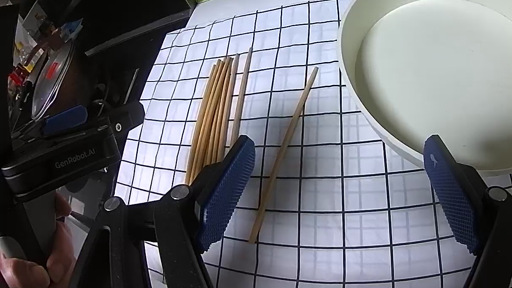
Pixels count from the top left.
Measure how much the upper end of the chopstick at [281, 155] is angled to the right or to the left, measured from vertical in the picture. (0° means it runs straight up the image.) right by 21 degrees
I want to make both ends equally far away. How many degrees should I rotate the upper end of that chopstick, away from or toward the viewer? turn it toward the viewer by 12 degrees
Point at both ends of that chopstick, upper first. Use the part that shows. [315, 66] and [249, 242]
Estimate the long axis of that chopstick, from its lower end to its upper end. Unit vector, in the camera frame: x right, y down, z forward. (0.39, -0.90, 0.19)
